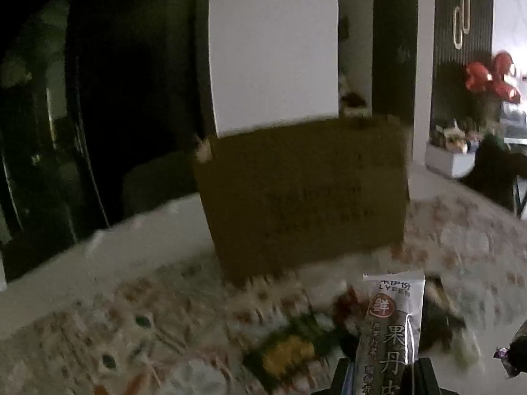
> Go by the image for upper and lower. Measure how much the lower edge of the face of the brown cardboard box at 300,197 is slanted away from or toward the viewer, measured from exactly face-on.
22° away
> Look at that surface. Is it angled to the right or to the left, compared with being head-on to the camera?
Right
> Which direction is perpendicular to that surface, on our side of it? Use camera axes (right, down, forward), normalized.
[0.07, 0.37, -0.93]
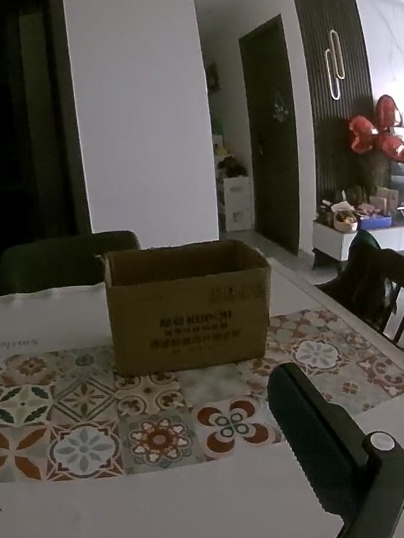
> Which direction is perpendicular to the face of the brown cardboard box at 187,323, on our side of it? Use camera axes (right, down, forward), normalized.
[0.23, 0.37, -0.90]
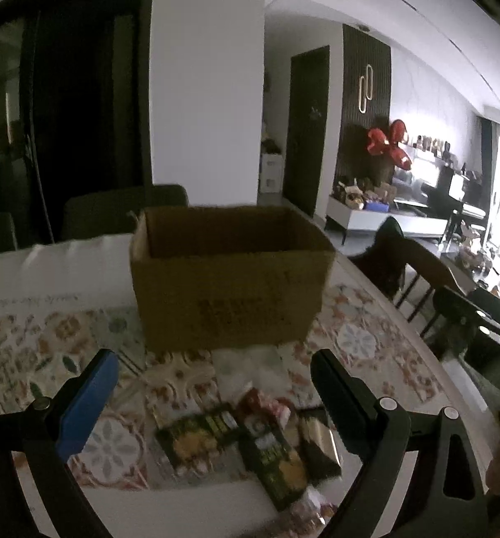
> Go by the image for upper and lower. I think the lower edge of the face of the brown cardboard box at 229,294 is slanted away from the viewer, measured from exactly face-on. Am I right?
Yes
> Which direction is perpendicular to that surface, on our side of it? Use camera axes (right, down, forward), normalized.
[0.22, 0.57, -0.79]
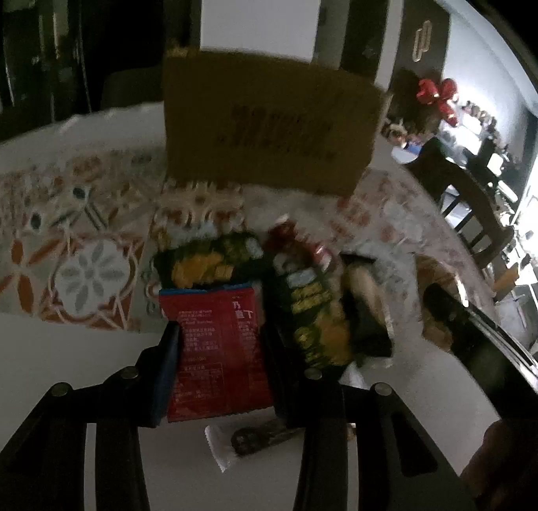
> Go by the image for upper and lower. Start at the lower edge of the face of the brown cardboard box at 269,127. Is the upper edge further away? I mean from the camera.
No
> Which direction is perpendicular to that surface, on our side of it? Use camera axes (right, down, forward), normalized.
[0.06, 0.79, -0.61]
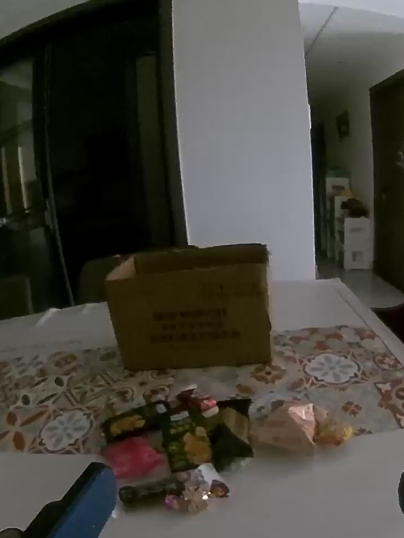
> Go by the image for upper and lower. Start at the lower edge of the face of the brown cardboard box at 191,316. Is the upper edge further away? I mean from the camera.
No
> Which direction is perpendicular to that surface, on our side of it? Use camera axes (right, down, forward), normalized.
[-0.14, 0.28, -0.95]
